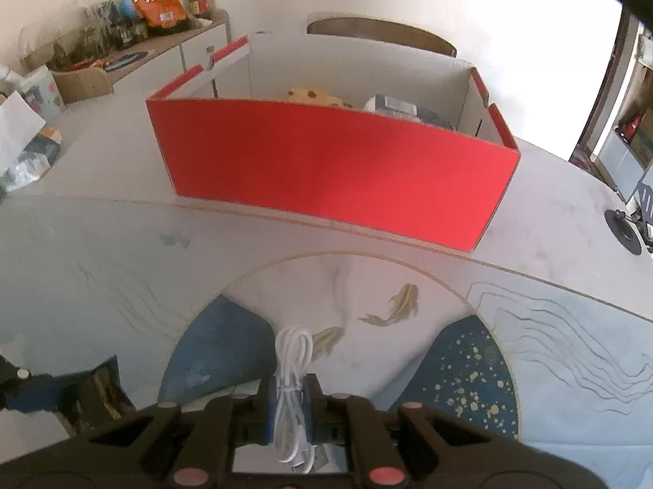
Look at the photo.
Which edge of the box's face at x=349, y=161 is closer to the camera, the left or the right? right
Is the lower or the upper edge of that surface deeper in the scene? lower
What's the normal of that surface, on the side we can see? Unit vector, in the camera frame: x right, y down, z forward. [-0.23, 0.76, -0.61]
